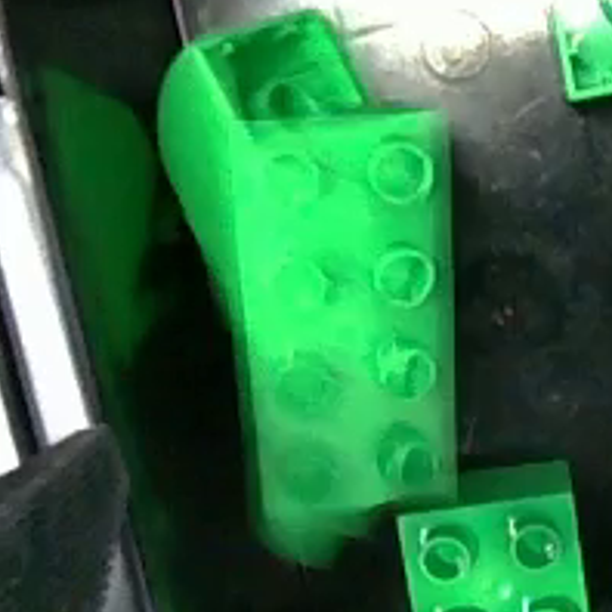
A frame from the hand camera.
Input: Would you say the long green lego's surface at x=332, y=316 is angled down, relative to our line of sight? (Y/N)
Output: Y
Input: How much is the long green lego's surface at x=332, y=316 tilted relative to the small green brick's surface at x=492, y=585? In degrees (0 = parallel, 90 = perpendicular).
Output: 10°
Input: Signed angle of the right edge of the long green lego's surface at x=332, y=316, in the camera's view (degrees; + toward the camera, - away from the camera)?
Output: 2
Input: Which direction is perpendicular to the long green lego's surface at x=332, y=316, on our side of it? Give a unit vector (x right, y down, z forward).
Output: x=-0.05, y=0.19, z=-0.98
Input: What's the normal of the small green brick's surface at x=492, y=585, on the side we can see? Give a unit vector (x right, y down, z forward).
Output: x=-0.16, y=0.05, z=-0.99
